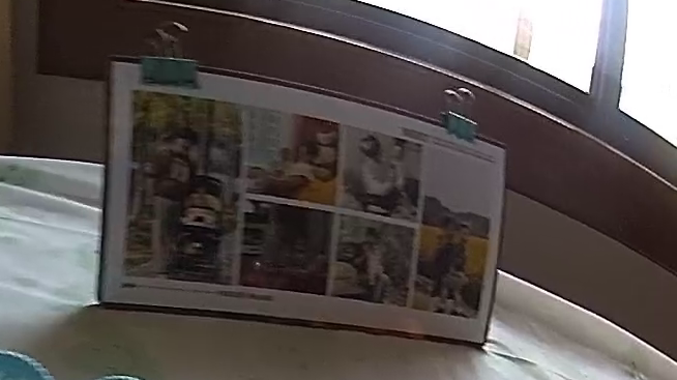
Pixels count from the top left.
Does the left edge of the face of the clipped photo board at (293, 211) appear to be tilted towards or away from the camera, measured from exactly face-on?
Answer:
Towards the camera
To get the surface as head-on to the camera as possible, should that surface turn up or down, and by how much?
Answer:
Turn it 3 deg up
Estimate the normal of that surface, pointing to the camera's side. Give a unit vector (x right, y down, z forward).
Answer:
x=0.48, y=0.02, z=-0.88
